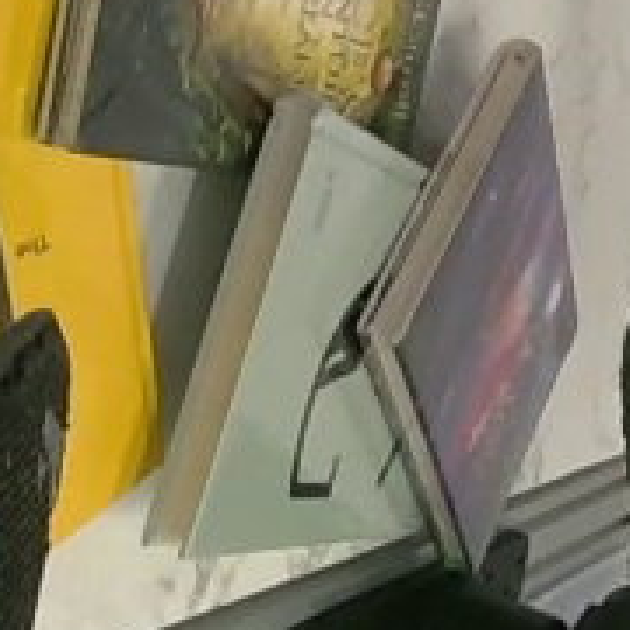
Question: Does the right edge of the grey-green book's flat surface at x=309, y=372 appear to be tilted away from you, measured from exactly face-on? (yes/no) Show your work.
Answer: Normal (right, down, forward): [0.86, 0.27, -0.43]
Result: yes

